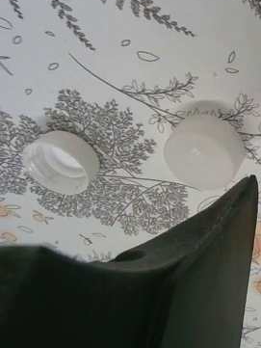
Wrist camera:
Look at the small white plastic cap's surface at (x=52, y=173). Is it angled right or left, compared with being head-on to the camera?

Left.

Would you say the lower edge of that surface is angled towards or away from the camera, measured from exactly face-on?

Away from the camera.

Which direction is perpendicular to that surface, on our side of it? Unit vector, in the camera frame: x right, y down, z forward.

[-0.37, 0.60, -0.71]

